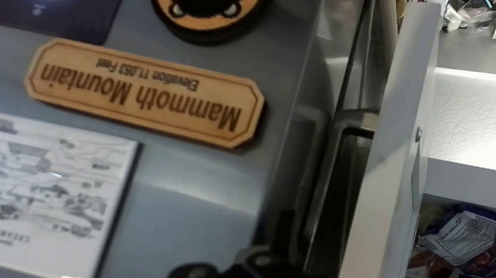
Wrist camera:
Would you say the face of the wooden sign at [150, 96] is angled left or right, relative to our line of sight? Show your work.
Normal (right, down, forward): (-0.28, -0.31, -0.91)
Result: Left
